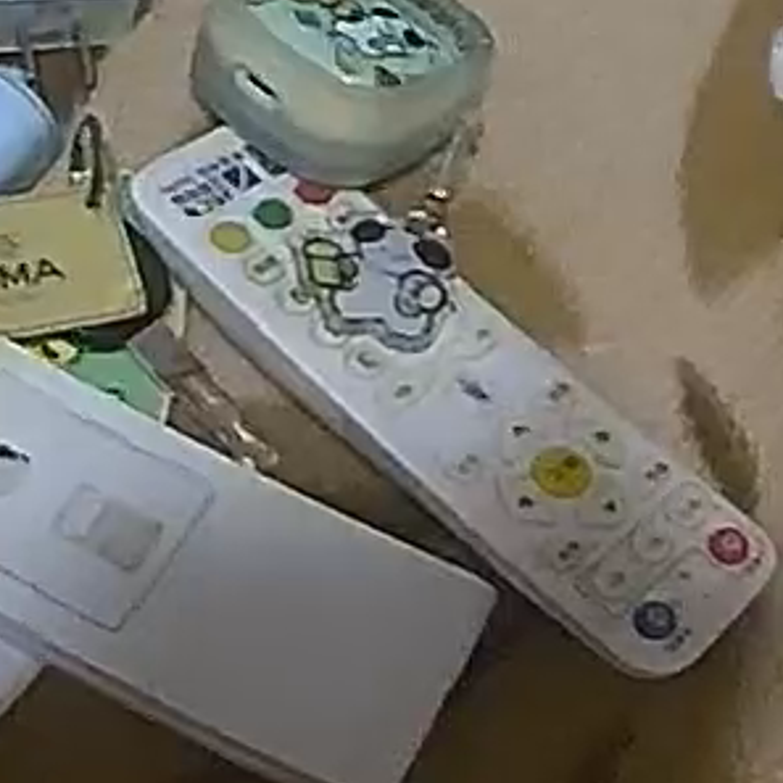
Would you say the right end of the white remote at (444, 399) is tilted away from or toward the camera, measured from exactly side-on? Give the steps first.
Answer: Ends: right (731, 636); left (166, 144)
Axis, left to right (right, down, forward): (0.71, 0.67, -0.23)
Result: Toward.
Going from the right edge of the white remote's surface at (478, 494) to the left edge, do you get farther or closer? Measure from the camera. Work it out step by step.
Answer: Normal (right, down, forward): (0.25, -0.54, -0.80)
Result: Closer.
